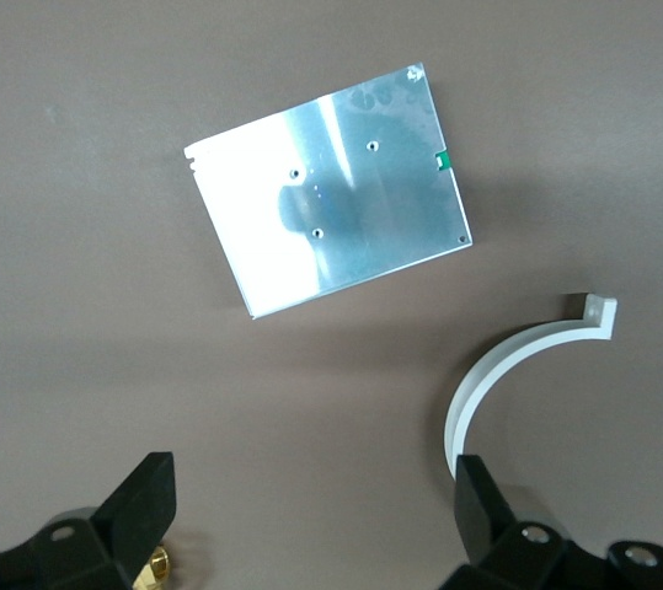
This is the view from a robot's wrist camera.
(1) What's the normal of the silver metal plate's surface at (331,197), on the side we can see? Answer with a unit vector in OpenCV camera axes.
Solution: [0.00, 0.23, -0.97]
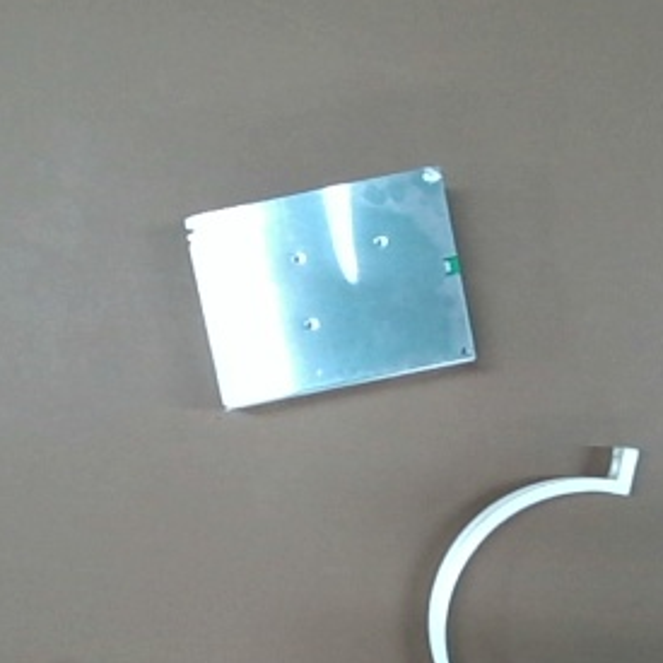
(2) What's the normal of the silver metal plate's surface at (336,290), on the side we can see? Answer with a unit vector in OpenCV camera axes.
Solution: [-0.01, -0.06, -1.00]
